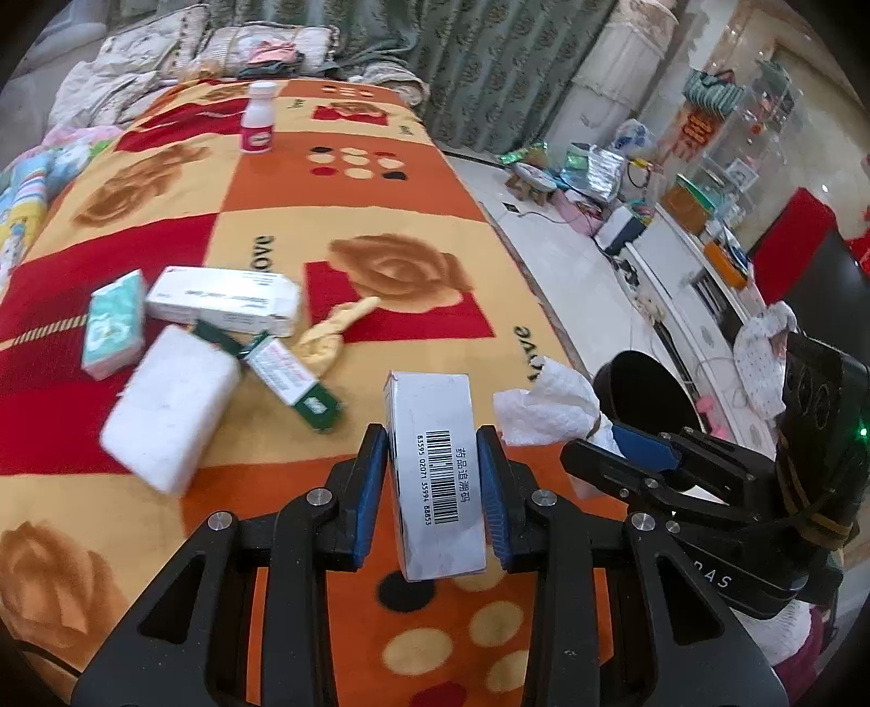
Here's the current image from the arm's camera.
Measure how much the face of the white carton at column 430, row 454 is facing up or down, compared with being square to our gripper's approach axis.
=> up by 36 deg
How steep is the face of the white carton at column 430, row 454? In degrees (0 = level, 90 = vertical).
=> 15 deg
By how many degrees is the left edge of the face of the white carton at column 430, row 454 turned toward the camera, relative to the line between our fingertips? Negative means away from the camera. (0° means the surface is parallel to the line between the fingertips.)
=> 13
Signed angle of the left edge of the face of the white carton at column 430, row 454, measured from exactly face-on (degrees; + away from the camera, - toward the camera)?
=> -14
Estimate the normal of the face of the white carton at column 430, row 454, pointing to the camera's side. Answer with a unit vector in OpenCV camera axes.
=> [0.25, -0.34, -0.91]
